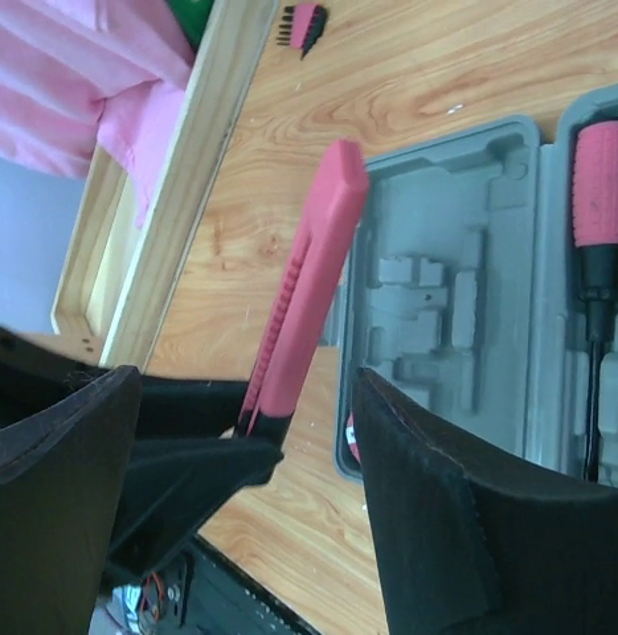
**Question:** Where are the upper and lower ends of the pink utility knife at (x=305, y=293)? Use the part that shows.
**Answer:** (x=355, y=142) and (x=256, y=440)

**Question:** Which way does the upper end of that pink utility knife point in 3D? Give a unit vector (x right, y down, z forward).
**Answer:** (0.27, -0.79, -0.55)

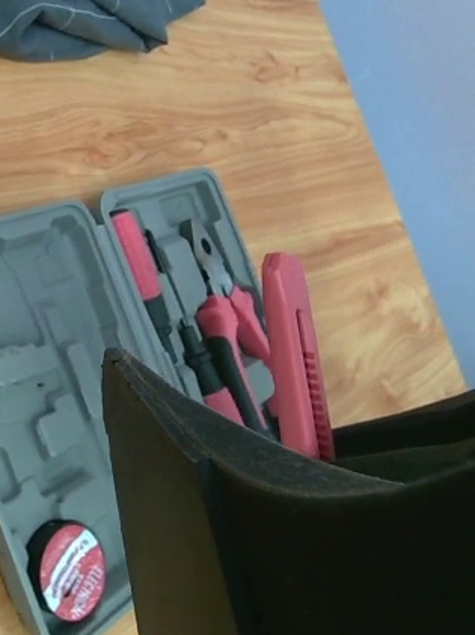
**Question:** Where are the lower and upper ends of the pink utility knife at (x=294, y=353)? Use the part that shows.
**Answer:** (x=311, y=460) and (x=278, y=252)

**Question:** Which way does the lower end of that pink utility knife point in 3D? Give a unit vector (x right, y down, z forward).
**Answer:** (0.15, 0.94, 0.30)

